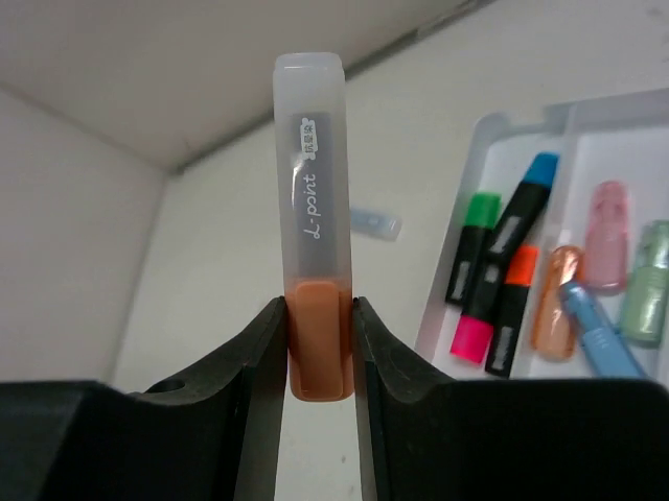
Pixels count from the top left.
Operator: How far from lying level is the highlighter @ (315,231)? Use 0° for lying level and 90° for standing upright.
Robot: 28 degrees
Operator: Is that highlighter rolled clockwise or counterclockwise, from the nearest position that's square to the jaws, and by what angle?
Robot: CCW by 3 degrees
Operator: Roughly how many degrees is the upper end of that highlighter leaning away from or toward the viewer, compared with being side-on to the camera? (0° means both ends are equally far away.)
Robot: toward by 4 degrees
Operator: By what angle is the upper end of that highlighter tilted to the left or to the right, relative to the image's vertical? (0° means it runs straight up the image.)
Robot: left by 3 degrees
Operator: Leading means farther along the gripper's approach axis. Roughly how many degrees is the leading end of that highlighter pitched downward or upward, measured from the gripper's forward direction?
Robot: up by 46 degrees
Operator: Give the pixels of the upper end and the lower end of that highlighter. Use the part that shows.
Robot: (306,54) and (324,401)
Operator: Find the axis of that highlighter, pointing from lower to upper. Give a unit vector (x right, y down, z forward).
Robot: (-0.05, -0.99, -0.10)
